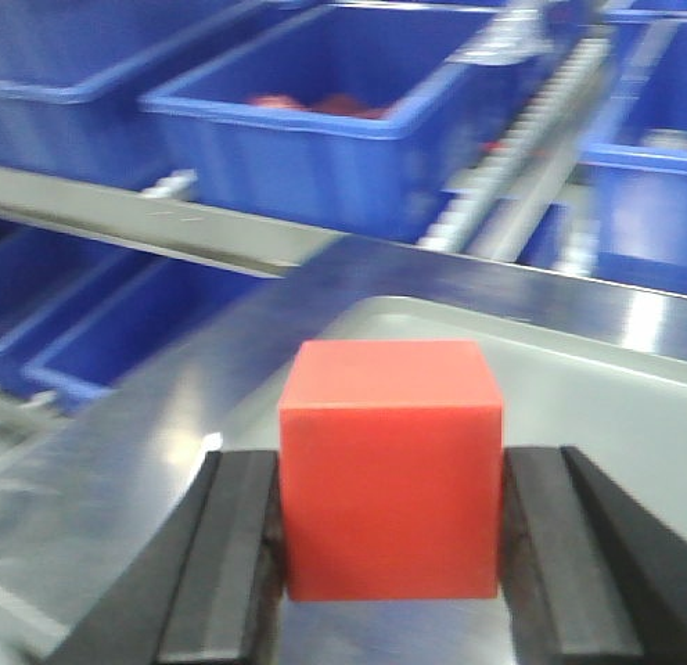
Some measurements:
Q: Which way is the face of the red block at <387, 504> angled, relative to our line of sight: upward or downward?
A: downward
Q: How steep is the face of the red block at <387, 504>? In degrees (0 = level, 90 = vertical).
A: 75°
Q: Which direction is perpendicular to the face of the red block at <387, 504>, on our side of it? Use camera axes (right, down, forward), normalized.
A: (-0.02, 0.34, -0.94)
